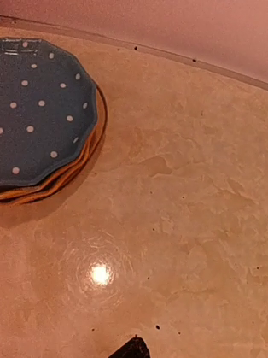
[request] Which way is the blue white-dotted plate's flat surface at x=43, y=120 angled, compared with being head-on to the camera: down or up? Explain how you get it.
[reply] Normal (right, down, forward): (0.29, -0.46, -0.84)
Result: Up.
